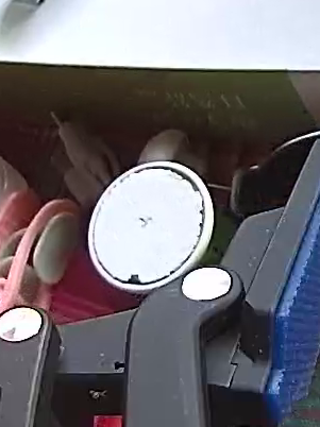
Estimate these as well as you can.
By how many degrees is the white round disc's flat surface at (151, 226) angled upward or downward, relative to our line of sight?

29° upward.

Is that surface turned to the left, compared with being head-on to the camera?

Yes.

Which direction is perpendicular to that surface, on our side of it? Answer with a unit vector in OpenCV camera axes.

(-0.47, -0.44, -0.77)

